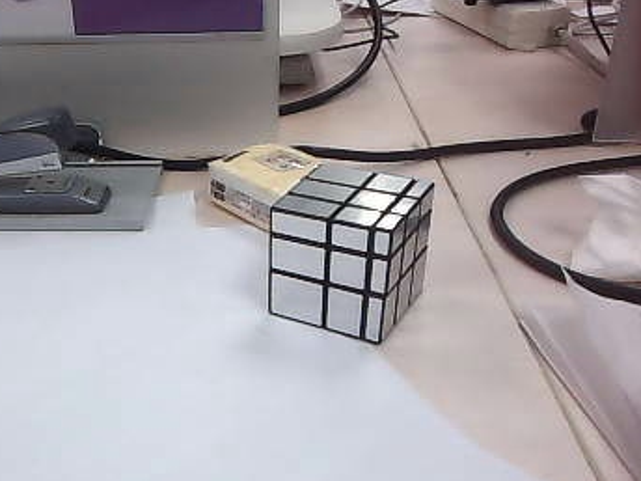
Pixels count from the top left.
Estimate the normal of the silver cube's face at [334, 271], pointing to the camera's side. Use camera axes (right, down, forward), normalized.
(-0.41, 0.41, -0.81)

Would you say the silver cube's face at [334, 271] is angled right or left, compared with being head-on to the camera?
Left

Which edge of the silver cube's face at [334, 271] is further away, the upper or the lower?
The lower edge

